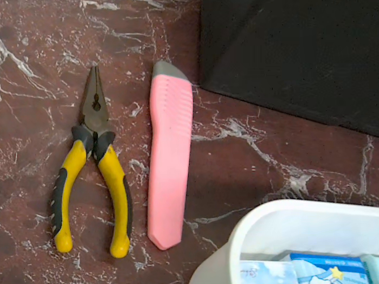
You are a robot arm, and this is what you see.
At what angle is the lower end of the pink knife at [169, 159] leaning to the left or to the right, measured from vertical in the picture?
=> 3° to the left
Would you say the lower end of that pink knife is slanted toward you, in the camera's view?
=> yes
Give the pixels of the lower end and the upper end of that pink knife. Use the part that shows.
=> [165, 249] and [173, 58]
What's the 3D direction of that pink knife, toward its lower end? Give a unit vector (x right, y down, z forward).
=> [0.03, 0.81, -0.59]
